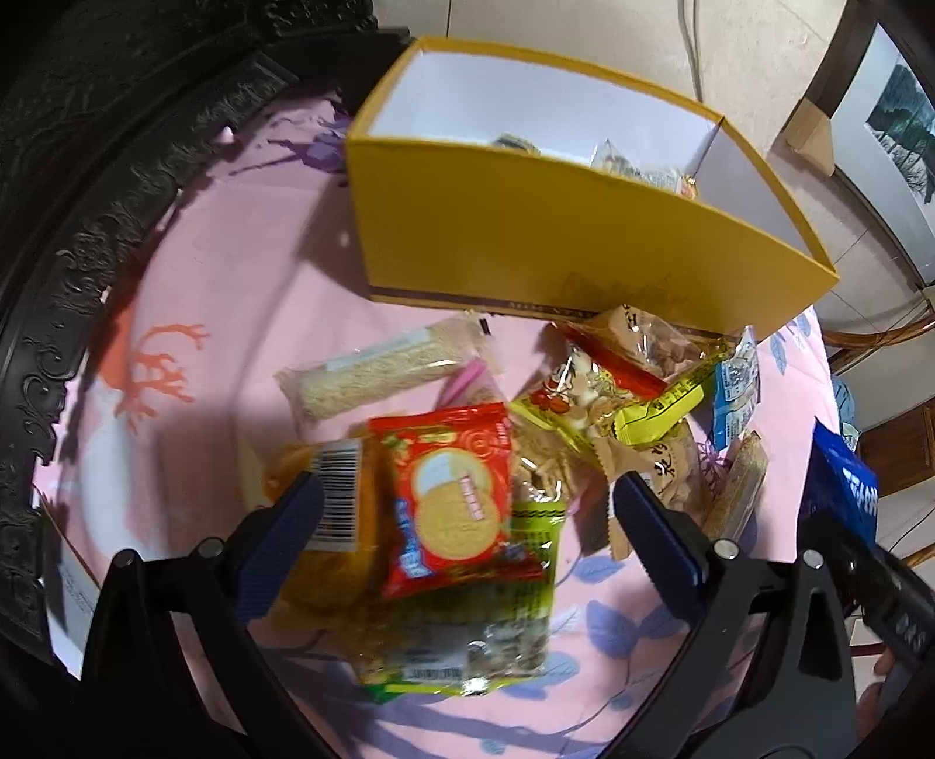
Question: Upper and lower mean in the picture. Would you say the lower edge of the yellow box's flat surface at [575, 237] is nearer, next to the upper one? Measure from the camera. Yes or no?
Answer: No

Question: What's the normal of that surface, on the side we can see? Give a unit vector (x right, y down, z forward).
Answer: x=-0.06, y=0.92, z=-0.39

